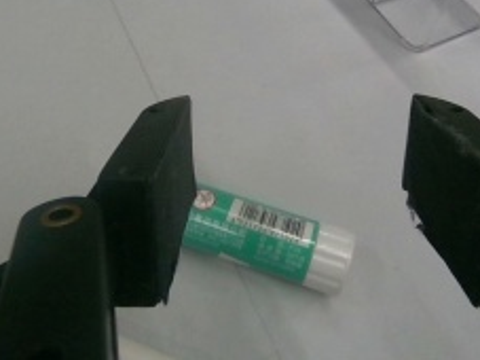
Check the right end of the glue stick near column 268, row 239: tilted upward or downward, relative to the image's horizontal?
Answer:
Down.
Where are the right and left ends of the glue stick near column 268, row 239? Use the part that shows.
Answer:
column 348, row 269 and column 190, row 211
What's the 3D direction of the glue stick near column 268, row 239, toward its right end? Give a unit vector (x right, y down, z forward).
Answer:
[0.94, 0.33, -0.11]
